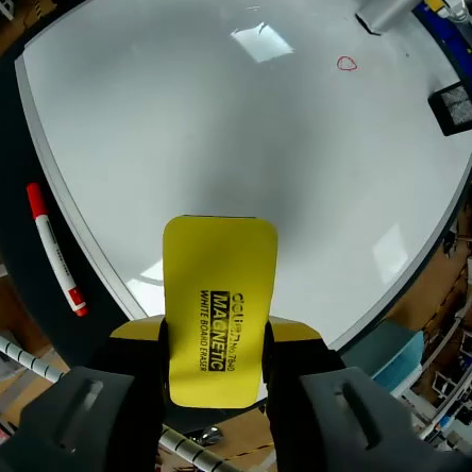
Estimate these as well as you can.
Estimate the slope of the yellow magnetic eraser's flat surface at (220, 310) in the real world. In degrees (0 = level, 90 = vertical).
5°
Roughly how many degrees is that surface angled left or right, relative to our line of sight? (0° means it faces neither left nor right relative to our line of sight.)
0°
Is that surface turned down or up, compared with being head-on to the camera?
down
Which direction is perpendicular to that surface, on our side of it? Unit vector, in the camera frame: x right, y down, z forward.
x=0.07, y=0.07, z=-1.00
